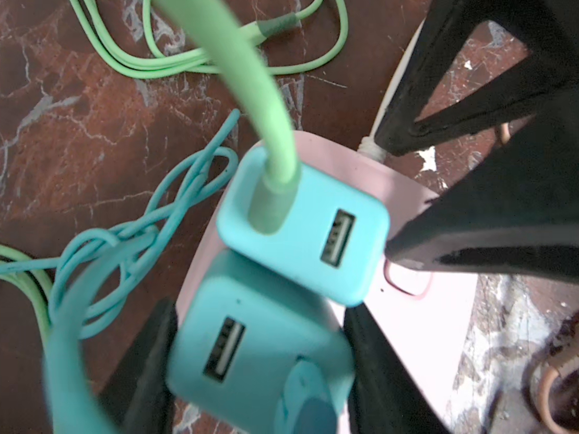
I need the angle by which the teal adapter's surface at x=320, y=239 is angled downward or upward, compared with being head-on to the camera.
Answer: 0°
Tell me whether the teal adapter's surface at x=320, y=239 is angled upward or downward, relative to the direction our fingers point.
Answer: Up
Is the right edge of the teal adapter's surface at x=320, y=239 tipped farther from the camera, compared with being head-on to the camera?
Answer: Yes
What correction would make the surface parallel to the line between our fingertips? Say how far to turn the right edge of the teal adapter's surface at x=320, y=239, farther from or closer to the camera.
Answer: Turn it 1° closer to the camera
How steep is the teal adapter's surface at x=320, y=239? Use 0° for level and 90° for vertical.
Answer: 3°
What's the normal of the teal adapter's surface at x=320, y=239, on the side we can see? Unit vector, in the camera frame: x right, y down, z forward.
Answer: (0.09, -0.04, -1.00)
